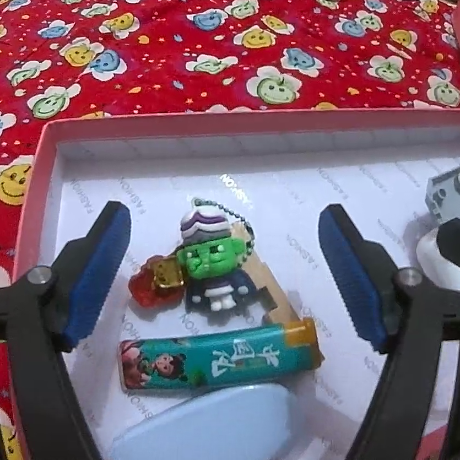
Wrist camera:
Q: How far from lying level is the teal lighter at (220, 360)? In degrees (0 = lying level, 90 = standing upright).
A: 10°
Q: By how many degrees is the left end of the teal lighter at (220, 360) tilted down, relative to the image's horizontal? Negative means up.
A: 9
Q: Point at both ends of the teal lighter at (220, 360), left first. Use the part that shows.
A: (120, 369) and (318, 338)
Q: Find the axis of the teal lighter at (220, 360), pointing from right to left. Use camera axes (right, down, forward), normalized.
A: (-0.98, 0.20, 0.00)
